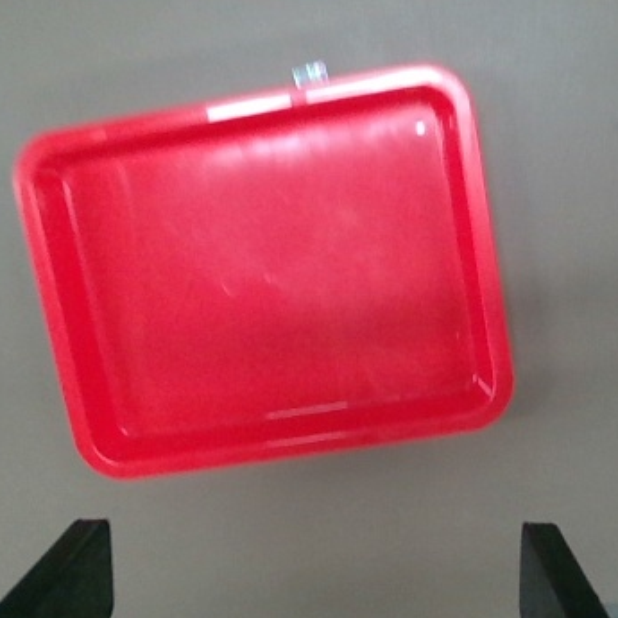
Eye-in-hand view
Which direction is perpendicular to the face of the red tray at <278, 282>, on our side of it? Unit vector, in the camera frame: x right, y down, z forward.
[-0.12, 0.19, -0.97]
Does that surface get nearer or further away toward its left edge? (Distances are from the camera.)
further away
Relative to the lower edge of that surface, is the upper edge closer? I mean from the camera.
yes
